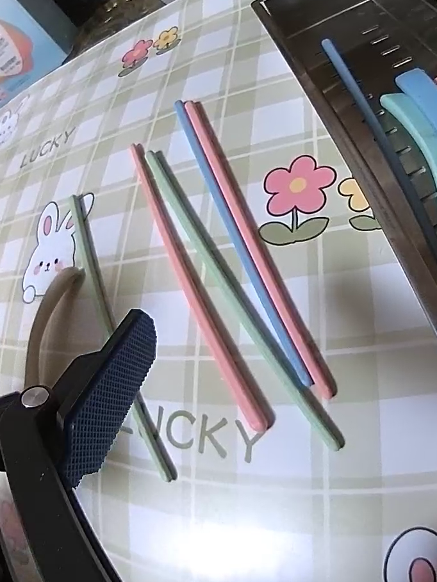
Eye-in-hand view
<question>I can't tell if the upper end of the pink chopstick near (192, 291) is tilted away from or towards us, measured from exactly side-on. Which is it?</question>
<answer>Away from us.</answer>
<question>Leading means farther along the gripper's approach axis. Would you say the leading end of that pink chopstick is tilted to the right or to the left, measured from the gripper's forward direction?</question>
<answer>To the left.</answer>
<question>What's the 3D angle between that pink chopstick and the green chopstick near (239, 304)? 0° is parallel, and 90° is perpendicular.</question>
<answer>4°.</answer>
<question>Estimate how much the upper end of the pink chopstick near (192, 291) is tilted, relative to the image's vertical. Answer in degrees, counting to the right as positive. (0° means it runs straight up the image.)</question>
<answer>-25</answer>
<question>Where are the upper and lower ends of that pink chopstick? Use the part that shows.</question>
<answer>(133, 145) and (264, 431)</answer>
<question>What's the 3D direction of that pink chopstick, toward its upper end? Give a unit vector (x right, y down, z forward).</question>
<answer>(-0.39, -0.77, 0.51)</answer>
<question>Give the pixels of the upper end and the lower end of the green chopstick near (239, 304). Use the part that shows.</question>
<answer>(149, 151) and (340, 448)</answer>
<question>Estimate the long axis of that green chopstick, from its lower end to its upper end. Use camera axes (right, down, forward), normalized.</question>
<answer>(-0.44, -0.73, 0.52)</answer>
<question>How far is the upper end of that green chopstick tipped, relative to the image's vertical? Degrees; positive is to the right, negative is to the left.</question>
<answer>-33</answer>
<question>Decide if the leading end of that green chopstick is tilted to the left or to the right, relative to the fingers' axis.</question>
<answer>To the left.</answer>
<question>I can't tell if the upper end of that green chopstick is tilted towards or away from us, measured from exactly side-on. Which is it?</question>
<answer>Away from us.</answer>
